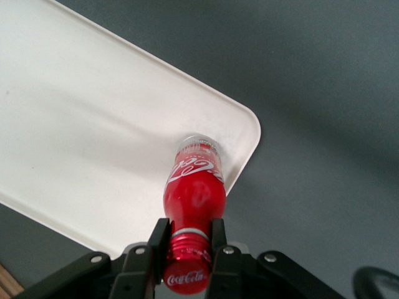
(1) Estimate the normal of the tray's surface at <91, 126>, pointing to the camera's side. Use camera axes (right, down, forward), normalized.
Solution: (-0.05, 0.17, -0.98)
